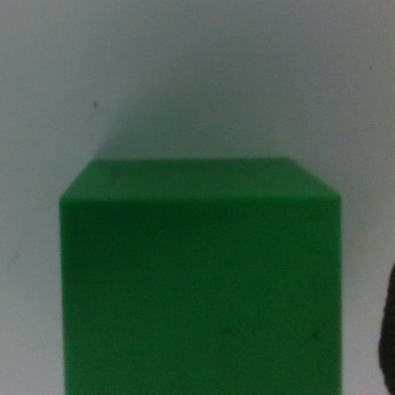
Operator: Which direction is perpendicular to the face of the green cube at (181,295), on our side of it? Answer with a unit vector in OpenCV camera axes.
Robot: x=0.10, y=0.16, z=-0.98
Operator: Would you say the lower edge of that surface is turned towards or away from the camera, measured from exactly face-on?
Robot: Away from the camera.
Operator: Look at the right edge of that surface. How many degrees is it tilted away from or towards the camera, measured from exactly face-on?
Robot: 4 deg away from the camera.
